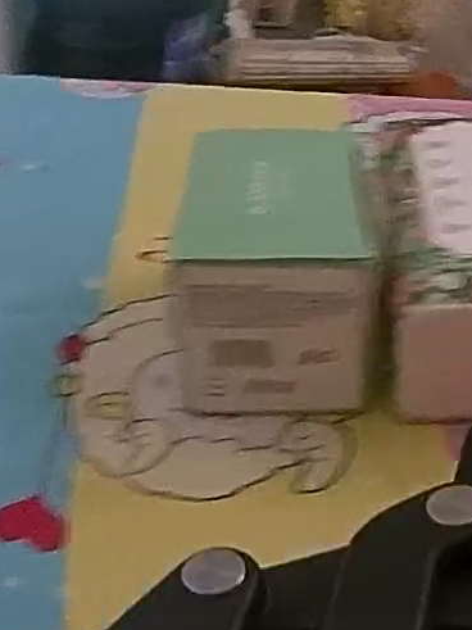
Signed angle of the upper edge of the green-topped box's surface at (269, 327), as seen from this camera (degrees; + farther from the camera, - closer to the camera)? -37
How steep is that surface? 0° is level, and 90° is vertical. 87°.
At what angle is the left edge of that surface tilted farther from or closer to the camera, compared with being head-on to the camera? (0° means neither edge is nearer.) Farther from the camera by 2°.
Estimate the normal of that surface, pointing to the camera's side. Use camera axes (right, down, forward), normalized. (-0.07, 0.59, -0.80)
